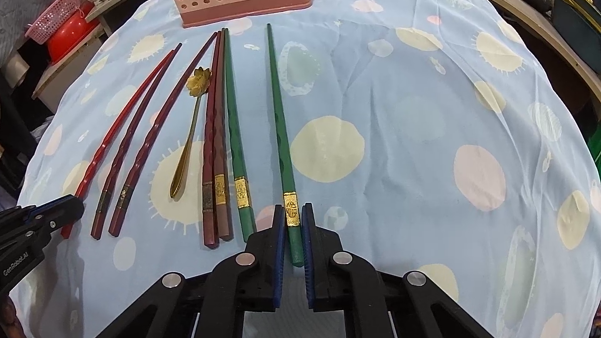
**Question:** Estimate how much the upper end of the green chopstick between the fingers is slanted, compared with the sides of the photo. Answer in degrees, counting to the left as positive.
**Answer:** 7

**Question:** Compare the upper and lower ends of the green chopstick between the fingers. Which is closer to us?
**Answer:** lower

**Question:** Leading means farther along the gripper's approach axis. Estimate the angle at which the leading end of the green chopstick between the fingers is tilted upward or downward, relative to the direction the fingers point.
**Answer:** 42° up

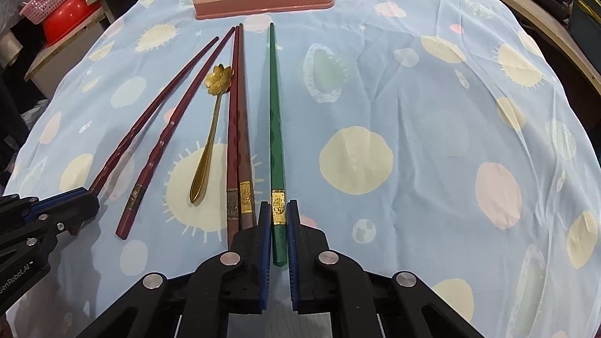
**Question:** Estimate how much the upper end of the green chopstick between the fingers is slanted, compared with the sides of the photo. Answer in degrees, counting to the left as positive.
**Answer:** 2

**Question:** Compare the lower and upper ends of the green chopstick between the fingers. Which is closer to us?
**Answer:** lower

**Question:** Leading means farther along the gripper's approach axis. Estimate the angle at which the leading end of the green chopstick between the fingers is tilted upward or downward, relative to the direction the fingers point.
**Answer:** 38° up

